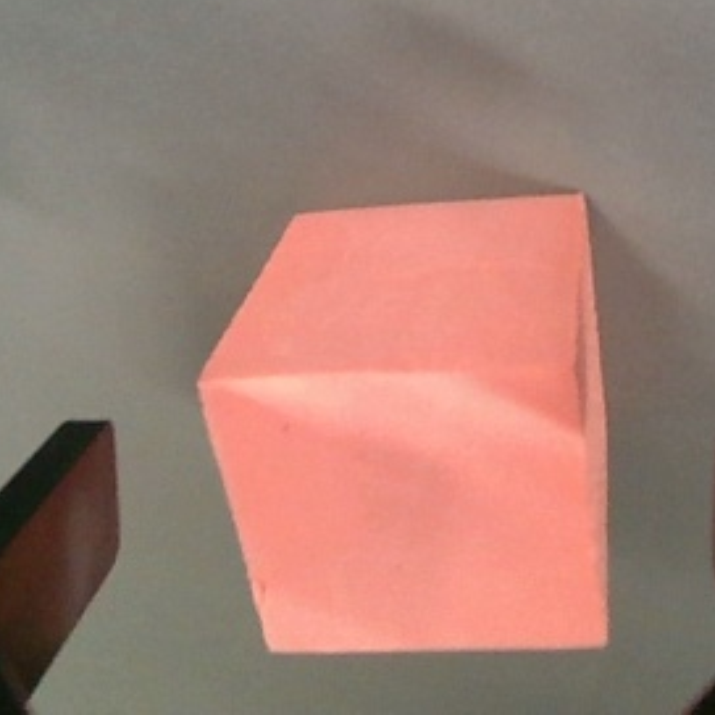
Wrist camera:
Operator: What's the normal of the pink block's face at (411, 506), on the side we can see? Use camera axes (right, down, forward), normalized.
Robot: (-0.22, 0.55, -0.81)
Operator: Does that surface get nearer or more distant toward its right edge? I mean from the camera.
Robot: Nearer
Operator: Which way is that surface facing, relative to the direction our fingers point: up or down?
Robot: Down
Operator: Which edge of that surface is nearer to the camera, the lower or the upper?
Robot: The upper edge
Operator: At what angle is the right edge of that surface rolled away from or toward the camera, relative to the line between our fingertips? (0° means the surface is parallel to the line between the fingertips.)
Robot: Toward the camera by 7°
